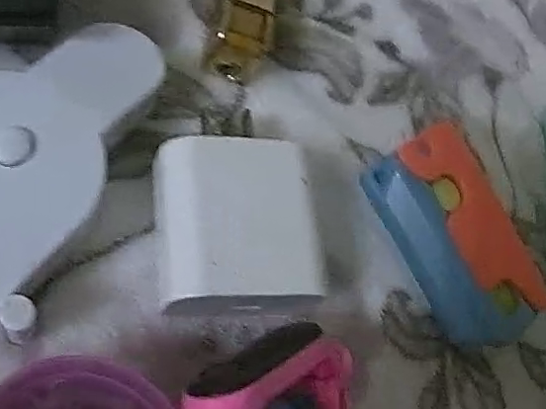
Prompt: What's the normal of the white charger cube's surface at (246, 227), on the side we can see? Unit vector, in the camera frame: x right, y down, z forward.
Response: (0.32, -0.35, -0.88)

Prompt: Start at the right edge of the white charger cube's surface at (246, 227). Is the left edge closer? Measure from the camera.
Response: Yes.

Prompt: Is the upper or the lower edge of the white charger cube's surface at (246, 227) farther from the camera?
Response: Upper.

